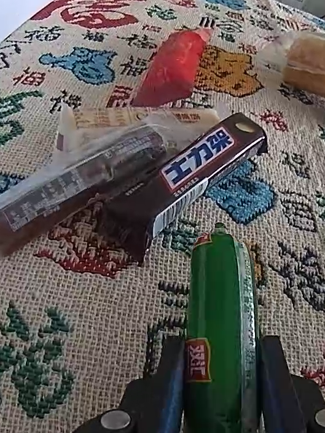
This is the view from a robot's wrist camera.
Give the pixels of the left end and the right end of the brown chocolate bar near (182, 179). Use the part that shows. (109, 240) and (256, 122)
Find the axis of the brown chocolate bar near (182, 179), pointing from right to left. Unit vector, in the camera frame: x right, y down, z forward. x=-0.68, y=0.59, z=-0.43
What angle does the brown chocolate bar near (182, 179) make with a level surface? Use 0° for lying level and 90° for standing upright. 10 degrees
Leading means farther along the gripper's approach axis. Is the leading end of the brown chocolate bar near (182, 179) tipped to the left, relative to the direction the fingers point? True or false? False
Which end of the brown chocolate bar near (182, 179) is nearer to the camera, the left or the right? The left end
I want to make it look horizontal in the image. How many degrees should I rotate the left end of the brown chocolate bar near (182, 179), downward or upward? Turn it upward by 39 degrees
